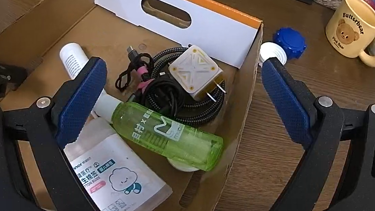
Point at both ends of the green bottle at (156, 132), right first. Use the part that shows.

(219, 158) and (98, 98)

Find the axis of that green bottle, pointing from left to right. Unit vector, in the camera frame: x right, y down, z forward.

[0.91, 0.41, -0.05]

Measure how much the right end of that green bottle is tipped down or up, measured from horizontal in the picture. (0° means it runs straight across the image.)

Down by 26 degrees

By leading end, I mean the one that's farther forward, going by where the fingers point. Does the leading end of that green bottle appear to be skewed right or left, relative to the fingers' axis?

Left

